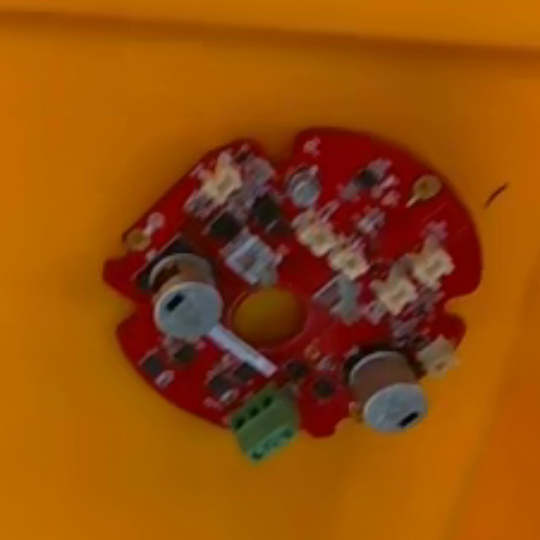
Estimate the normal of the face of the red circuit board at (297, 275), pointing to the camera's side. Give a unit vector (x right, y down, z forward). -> [0.20, 0.54, -0.82]
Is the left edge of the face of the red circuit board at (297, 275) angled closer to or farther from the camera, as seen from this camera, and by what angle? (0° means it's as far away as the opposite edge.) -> closer by 15 deg
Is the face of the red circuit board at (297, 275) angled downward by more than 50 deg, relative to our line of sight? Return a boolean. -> false
